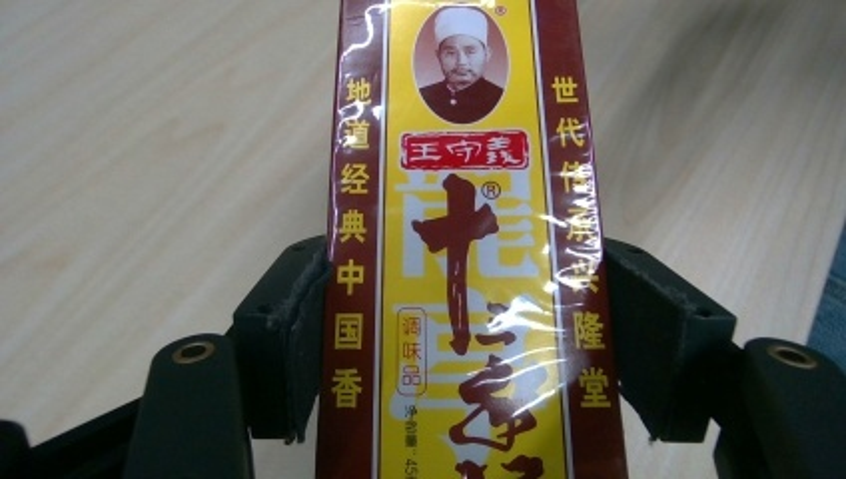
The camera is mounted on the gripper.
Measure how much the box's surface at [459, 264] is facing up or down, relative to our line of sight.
11° up
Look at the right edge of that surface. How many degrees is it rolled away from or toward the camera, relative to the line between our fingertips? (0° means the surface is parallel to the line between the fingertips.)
0°
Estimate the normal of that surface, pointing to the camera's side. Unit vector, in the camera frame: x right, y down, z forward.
(0.00, -0.25, -0.97)
